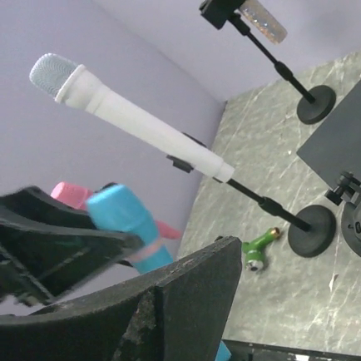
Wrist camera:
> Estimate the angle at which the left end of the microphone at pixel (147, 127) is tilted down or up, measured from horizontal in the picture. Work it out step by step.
Ends: left (35, 63); right (232, 176)
Result: Up by 30°.
